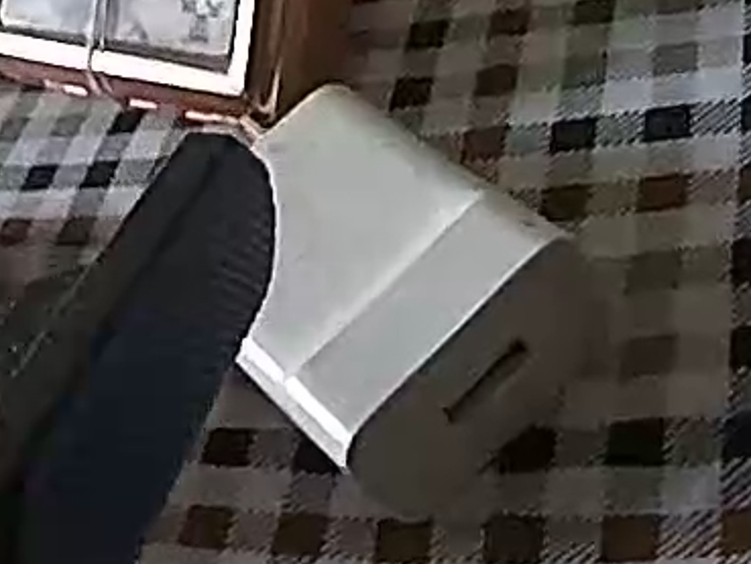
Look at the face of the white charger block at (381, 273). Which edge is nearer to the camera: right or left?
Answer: the right edge
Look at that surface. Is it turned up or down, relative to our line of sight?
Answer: up
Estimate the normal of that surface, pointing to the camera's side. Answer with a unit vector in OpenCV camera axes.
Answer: (-0.42, -0.55, -0.72)
